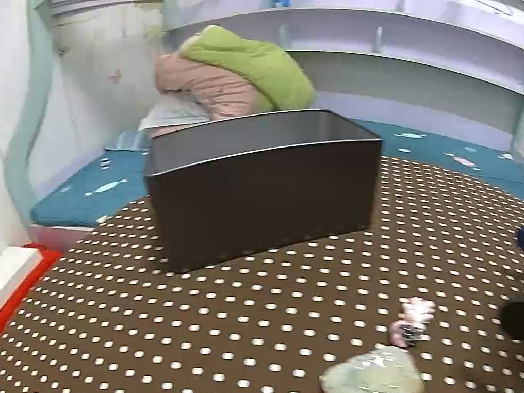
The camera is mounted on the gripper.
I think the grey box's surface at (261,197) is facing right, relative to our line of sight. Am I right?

Yes.

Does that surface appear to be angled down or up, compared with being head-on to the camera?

Down.

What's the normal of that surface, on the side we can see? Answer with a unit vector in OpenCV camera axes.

(0.26, 0.43, -0.86)

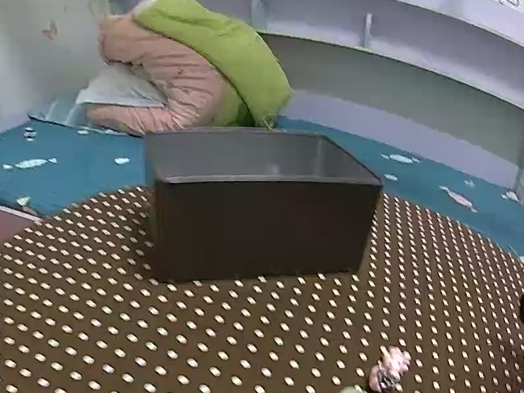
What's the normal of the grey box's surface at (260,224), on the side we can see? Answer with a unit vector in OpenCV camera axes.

(0.31, 0.44, -0.85)

